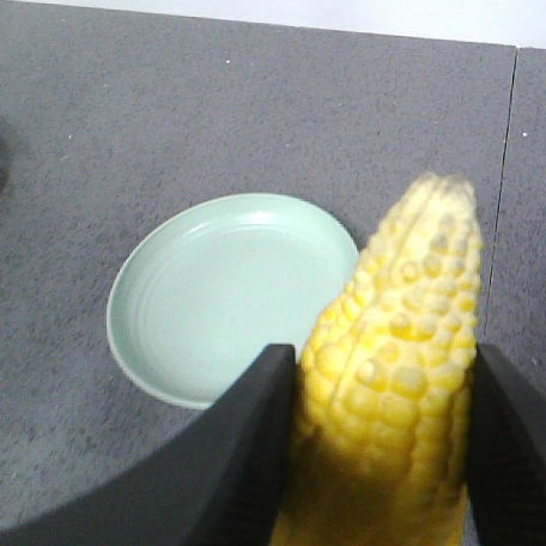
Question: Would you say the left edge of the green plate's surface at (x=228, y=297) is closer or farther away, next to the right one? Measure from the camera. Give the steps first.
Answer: Normal (right, down, forward): x=-0.16, y=-0.57, z=-0.81
Result: farther away

